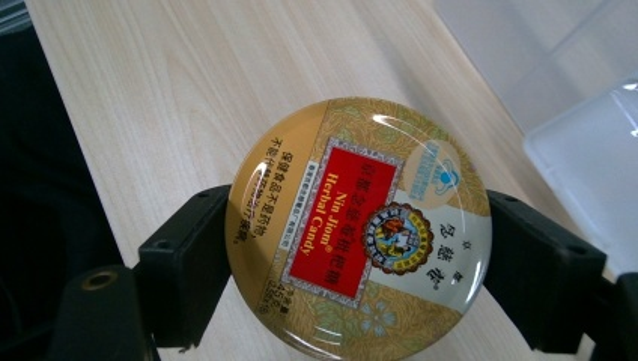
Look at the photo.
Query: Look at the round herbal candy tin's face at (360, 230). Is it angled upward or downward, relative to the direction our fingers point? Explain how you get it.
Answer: Normal (right, down, forward): [-0.06, -0.16, -0.99]
Fingers: [-0.01, -0.31, 0.95]
Result: Up
